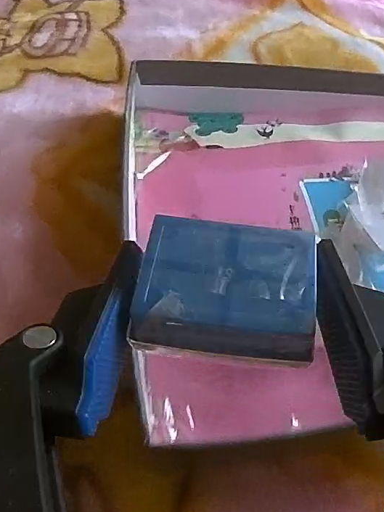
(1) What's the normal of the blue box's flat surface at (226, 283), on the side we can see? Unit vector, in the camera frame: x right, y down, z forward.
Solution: [0.04, -0.49, -0.87]
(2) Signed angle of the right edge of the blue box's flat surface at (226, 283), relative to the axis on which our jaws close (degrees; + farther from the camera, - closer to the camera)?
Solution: 5
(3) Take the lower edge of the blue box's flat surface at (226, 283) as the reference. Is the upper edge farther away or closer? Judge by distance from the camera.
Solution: Farther away.
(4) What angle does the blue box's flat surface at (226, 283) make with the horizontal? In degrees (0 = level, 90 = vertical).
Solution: 8 degrees.
